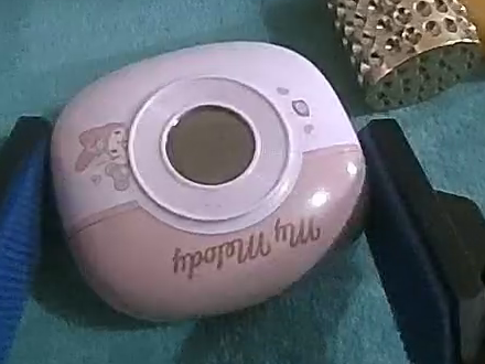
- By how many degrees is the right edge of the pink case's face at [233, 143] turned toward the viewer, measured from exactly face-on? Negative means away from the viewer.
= -6
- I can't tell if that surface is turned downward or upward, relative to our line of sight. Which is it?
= upward
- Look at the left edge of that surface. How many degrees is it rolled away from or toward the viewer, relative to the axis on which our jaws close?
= 2 deg toward the viewer
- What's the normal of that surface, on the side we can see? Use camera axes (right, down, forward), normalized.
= x=0.10, y=-0.34, z=-0.93
